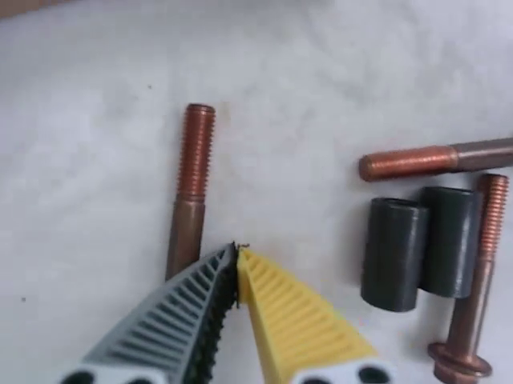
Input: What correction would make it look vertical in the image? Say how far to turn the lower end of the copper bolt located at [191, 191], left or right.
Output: Turn it right by 6 deg.
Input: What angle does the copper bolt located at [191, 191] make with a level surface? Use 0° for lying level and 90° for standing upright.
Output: 0 deg.
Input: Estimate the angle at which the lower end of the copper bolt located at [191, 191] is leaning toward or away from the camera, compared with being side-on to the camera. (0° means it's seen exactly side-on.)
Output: Away by 12 deg.
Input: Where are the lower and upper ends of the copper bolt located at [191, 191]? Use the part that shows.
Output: [181, 279] and [200, 104]
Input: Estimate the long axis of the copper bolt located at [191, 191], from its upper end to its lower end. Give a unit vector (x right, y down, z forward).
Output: x=-0.14, y=0.98, z=0.17
